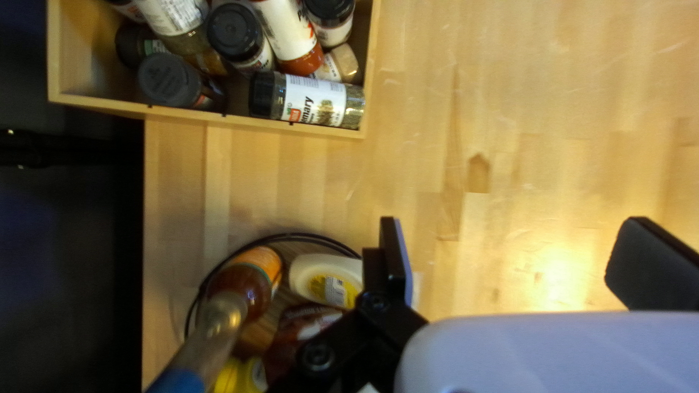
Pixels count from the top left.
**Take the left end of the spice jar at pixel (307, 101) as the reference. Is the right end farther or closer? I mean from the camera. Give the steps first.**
Ends: right (363, 110); left (249, 92)
Axis, left to right (right, down, forward): [0.94, 0.08, 0.33]
Result: Farther

